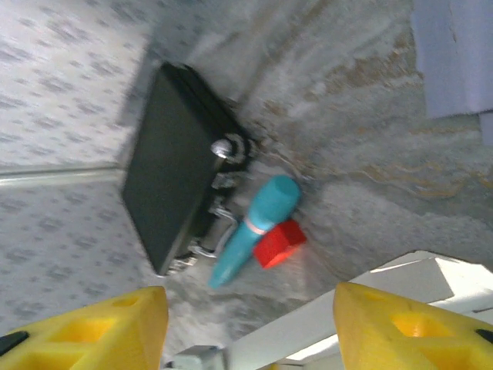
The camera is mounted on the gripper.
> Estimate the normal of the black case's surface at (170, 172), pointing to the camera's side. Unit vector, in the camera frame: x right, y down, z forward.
[-0.73, 0.11, -0.67]
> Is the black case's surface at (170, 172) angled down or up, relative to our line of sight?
down
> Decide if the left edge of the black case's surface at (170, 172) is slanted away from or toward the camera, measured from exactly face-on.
away
